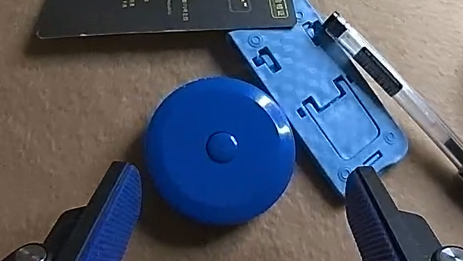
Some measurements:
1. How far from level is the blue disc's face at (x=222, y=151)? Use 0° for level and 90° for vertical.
2°
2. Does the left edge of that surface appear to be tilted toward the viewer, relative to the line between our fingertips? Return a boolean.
True
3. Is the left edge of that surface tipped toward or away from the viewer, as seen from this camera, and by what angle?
7° toward
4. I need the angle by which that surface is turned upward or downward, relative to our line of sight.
10° up
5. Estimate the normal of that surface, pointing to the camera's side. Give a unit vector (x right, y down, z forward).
(0.14, -0.22, -0.97)
